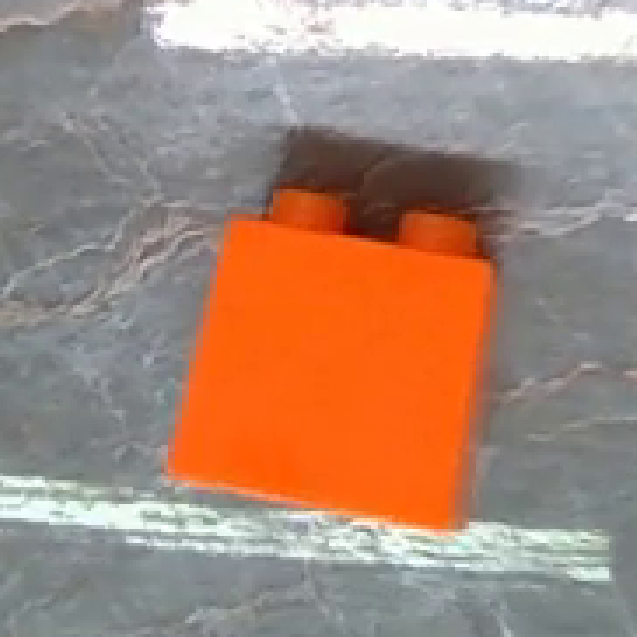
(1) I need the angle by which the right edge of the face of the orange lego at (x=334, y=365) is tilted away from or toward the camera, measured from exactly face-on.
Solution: 8° toward the camera
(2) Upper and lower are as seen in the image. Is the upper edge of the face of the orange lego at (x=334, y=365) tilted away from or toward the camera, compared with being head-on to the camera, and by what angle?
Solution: 7° away from the camera
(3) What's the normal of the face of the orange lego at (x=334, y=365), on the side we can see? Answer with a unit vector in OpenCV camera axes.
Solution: (-0.15, -0.15, -0.98)
